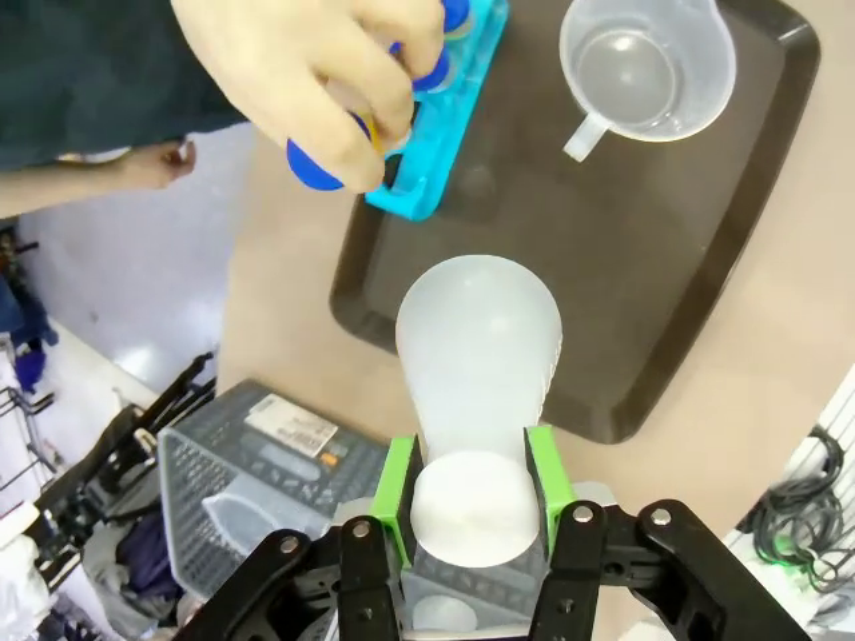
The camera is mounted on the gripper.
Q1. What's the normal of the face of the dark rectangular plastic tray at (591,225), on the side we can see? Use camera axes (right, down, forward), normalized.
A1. [-0.28, 0.36, -0.89]

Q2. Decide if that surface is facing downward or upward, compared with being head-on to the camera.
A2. Down

